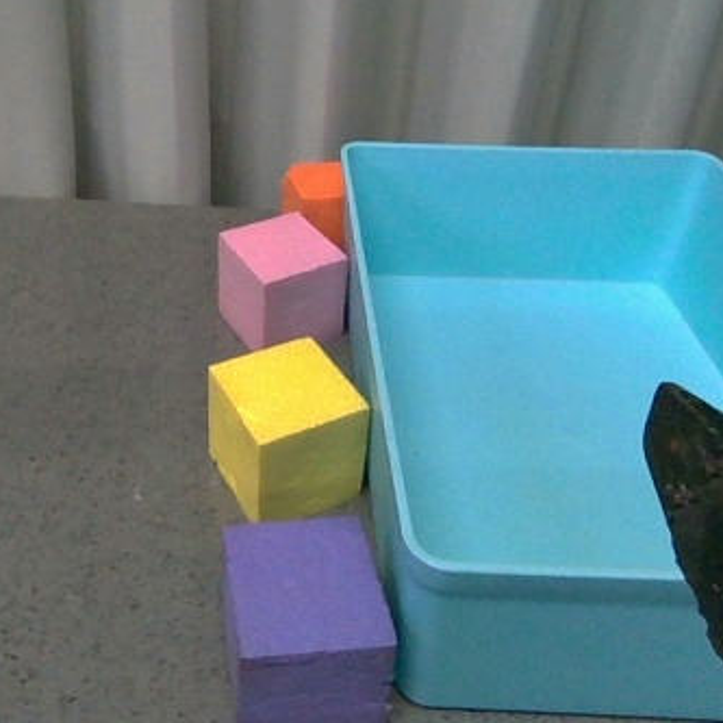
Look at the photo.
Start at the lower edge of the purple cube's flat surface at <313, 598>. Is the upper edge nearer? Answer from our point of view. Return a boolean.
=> false
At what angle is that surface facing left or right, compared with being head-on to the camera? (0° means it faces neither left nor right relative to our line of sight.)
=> right by 5°
